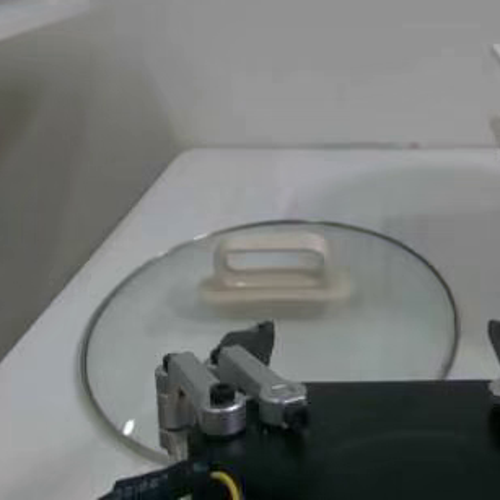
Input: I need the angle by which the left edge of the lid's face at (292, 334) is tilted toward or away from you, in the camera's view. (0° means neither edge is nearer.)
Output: 7° away from me
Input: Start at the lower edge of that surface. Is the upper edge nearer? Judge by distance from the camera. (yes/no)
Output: No
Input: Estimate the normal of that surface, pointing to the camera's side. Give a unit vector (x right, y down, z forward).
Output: [-0.12, -0.83, -0.54]
